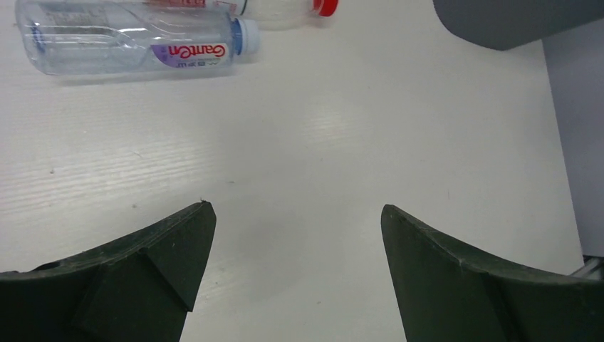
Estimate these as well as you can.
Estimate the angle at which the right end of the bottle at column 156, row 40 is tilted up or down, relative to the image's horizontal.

up by 2°

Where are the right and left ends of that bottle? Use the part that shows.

column 259, row 36 and column 23, row 44

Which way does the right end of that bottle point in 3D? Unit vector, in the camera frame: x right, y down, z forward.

x=0.93, y=-0.18, z=0.33

